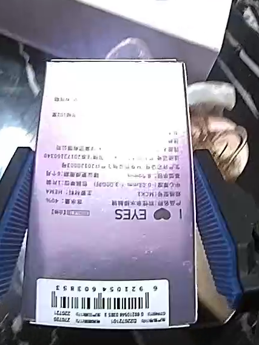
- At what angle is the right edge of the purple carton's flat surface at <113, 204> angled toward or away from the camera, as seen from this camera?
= 0°
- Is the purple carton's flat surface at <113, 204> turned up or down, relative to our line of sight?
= Up
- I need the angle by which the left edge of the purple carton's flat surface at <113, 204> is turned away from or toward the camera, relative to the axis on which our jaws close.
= 1° away from the camera
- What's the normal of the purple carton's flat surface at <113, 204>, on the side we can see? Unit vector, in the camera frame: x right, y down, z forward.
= x=0.04, y=-0.28, z=-0.96
